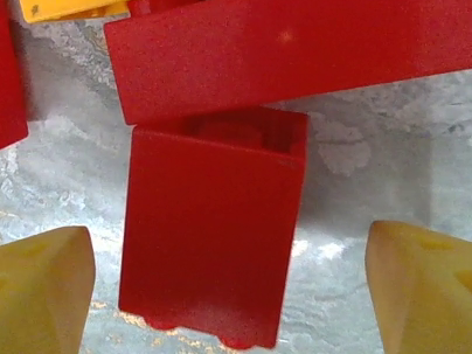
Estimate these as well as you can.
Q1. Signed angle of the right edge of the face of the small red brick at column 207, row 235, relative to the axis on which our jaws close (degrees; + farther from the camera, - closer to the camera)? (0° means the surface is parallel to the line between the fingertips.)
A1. -11

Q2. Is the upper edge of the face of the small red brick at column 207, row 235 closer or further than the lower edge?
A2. closer

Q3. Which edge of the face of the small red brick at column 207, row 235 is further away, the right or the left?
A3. left

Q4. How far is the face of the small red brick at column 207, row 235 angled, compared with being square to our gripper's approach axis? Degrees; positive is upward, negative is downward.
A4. 18

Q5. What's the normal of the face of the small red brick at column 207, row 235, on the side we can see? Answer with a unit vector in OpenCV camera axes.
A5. (-0.17, 0.35, -0.92)

